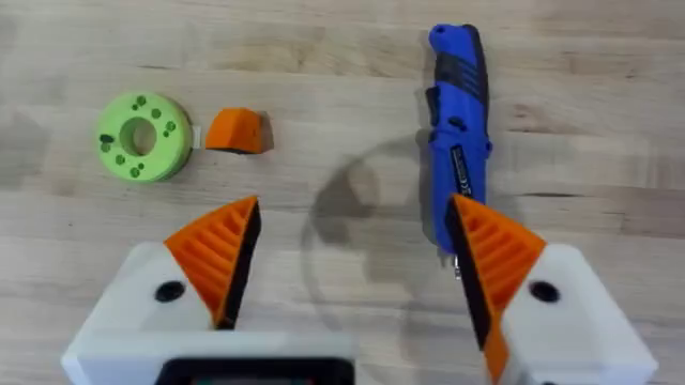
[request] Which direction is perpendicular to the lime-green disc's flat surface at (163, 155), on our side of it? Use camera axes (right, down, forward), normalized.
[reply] [-0.09, 0.04, -1.00]
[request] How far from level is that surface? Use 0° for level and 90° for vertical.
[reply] 1 deg
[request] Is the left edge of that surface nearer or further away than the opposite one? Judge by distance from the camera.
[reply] further away
